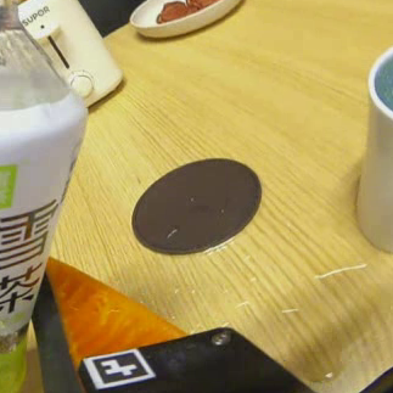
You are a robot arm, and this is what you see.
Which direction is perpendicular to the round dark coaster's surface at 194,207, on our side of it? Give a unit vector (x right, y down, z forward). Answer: x=-0.27, y=-0.63, z=-0.73
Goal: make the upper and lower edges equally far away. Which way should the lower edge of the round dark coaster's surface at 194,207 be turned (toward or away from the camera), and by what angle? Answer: Turn it 39 degrees away from the camera
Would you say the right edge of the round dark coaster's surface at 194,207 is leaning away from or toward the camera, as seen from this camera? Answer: Toward
